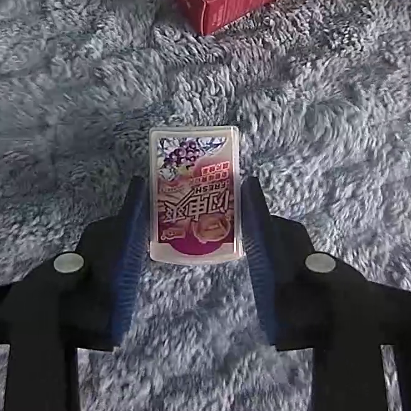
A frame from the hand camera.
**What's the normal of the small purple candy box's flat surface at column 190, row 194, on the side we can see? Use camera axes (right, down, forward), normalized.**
[0.02, 0.05, -1.00]

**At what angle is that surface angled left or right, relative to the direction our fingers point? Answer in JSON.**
{"direction": "left", "degrees": 1}

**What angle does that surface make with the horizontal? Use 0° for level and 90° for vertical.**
6°

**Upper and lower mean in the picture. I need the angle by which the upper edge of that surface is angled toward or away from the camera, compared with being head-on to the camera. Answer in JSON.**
{"direction": "toward", "degrees": 1}

